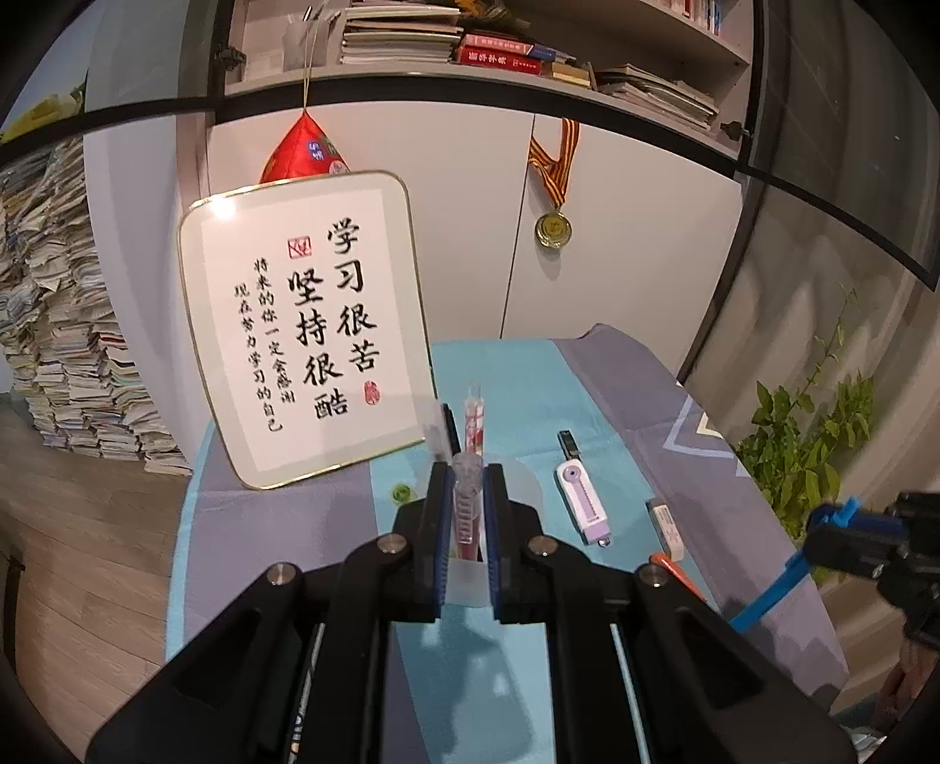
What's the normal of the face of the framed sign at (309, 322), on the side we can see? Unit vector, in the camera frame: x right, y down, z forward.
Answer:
(0.48, 0.21, -0.85)
